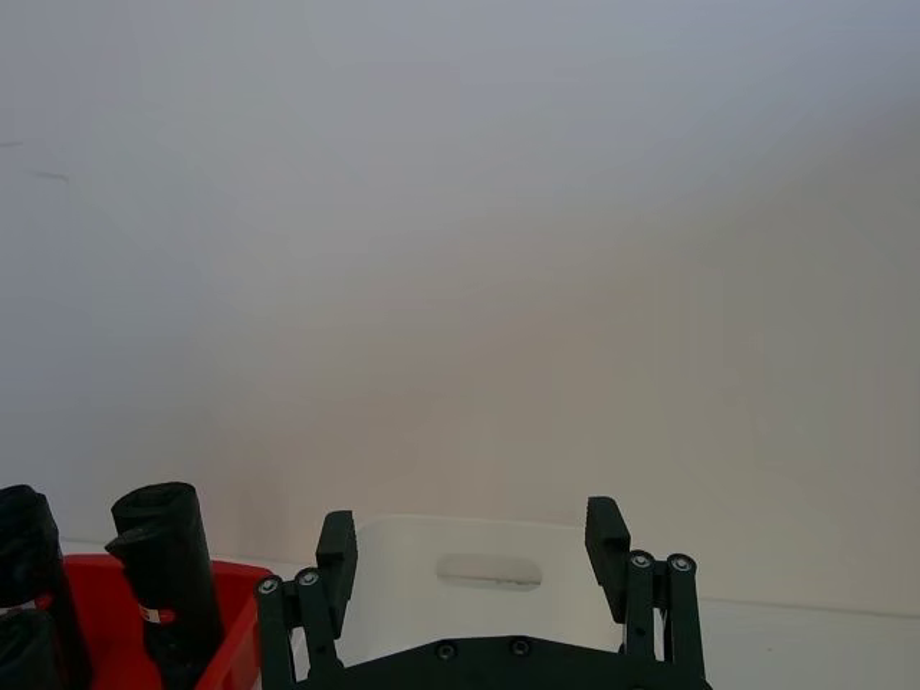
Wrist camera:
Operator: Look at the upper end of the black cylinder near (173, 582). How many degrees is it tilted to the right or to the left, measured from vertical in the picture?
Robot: 10 degrees to the left
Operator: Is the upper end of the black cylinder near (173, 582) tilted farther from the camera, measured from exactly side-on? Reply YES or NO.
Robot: NO
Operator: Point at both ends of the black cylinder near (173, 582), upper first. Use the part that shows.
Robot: (155, 484) and (192, 688)
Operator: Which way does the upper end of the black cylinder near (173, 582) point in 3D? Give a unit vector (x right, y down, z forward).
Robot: [0.00, -0.96, -0.28]
